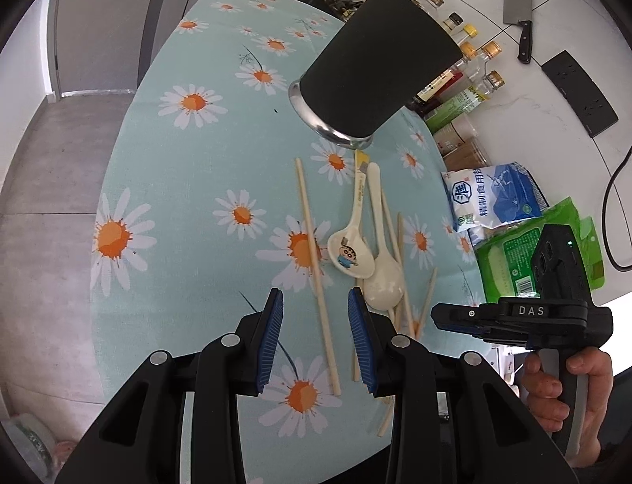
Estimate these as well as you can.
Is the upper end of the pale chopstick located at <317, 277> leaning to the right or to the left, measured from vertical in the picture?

Left.

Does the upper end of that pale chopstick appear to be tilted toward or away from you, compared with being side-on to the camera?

Away.

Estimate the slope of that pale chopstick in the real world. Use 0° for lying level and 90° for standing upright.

0 degrees.

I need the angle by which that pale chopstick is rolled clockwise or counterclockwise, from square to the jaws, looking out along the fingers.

CCW by 11 degrees.

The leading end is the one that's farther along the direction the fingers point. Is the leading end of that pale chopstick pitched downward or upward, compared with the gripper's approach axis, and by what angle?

Up by 56 degrees.

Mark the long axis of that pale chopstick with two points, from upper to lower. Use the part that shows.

<298, 157> and <337, 395>

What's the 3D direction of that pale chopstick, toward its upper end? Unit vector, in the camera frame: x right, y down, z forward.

x=-0.16, y=-0.95, z=0.29

